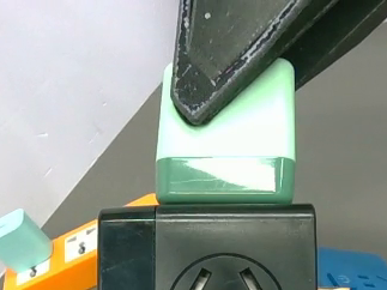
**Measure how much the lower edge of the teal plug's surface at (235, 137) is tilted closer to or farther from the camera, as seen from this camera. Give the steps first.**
Normal (right, down, forward): x=-0.06, y=-0.47, z=-0.88
Result: closer by 29°

